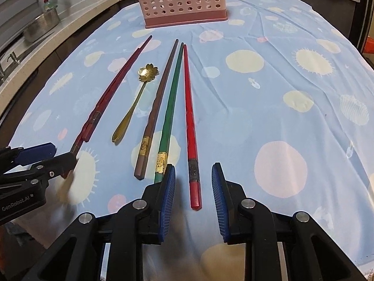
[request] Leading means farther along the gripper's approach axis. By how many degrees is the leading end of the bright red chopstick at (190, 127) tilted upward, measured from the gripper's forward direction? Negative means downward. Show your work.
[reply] Ends: upper (185, 44); lower (196, 210)
Axis, lower to upper (right, down, forward): x=-0.04, y=-0.82, z=0.56
Fingers: x=0.03, y=-0.34, z=0.94
Result: 36
